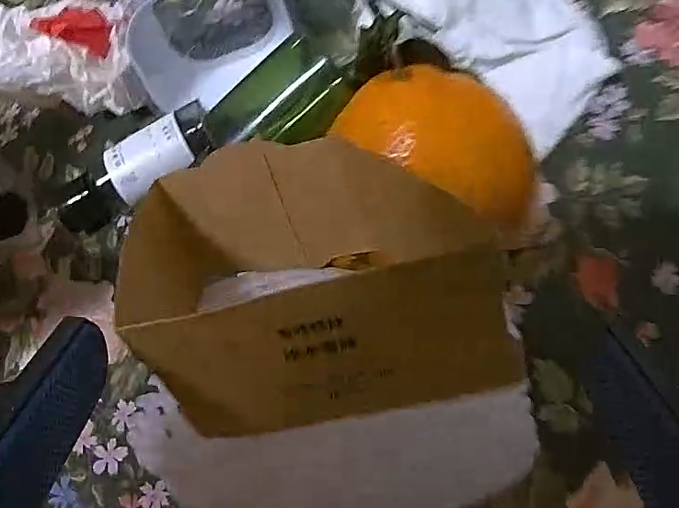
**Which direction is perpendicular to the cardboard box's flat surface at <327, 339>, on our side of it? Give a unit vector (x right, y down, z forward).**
[0.02, 0.62, -0.79]

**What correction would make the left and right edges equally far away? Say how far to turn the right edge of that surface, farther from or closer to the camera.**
0 degrees

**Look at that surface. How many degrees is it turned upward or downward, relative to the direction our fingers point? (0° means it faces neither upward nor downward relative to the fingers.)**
14 degrees downward

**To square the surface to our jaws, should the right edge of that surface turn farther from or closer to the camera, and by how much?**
turn it 1 degree closer to the camera

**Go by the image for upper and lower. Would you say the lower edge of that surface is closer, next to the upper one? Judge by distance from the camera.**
nope

